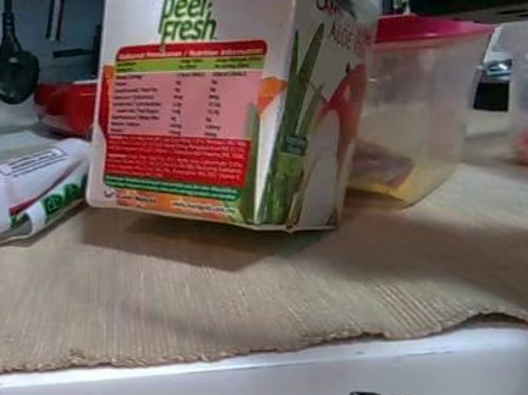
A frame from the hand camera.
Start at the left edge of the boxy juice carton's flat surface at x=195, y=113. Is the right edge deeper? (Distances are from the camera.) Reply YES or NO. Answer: NO
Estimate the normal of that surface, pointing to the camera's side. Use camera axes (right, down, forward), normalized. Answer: x=-0.39, y=0.01, z=-0.92
